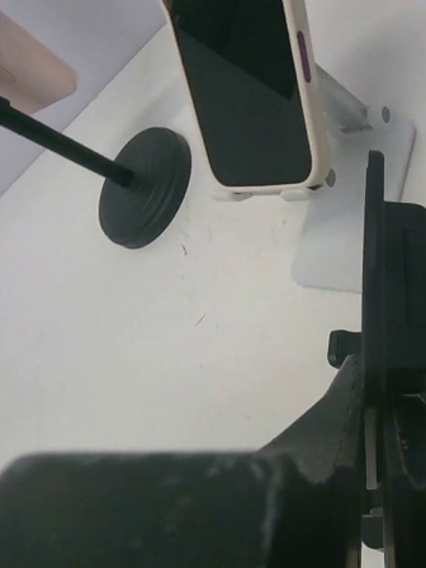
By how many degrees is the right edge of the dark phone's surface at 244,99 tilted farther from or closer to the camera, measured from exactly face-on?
closer to the camera by 45 deg

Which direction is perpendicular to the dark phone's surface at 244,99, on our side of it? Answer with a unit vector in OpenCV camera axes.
(-0.74, 0.36, -0.57)

